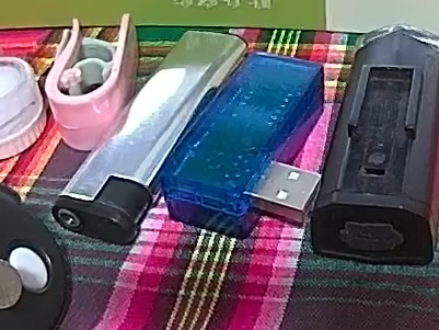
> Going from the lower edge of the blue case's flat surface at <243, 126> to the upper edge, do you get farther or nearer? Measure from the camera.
farther
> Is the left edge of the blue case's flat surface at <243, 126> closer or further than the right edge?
further
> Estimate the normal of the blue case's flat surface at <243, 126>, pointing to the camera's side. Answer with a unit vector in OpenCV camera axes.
(-0.23, -0.71, -0.66)
